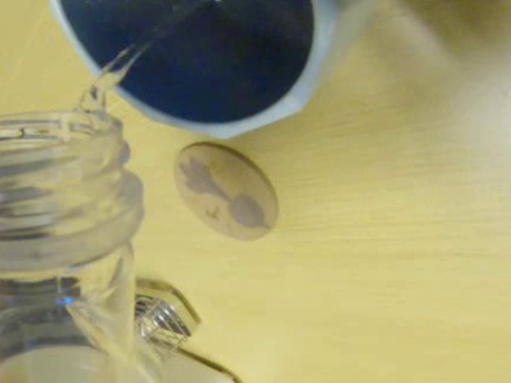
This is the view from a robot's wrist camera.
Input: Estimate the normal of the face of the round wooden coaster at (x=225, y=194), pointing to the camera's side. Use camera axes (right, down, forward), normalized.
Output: [-0.48, 0.48, -0.74]
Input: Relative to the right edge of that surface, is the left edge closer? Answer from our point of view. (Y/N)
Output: N
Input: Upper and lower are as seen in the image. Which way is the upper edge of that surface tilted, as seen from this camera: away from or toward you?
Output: Toward me
